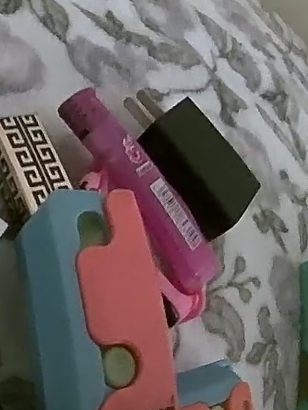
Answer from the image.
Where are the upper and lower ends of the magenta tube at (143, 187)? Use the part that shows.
(71, 95) and (206, 287)

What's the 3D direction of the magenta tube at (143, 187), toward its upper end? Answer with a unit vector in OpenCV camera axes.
x=-0.58, y=-0.81, z=-0.01

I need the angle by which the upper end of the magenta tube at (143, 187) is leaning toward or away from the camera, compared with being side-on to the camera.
2° away

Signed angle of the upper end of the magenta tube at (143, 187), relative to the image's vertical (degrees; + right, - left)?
-35

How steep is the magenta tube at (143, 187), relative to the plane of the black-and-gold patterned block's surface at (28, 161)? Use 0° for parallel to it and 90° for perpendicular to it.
2°

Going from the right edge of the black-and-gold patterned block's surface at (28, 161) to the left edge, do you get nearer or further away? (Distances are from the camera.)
nearer

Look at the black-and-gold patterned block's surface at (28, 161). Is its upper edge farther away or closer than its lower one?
farther away

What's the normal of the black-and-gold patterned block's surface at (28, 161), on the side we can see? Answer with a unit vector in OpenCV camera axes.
x=0.63, y=-0.41, z=-0.67

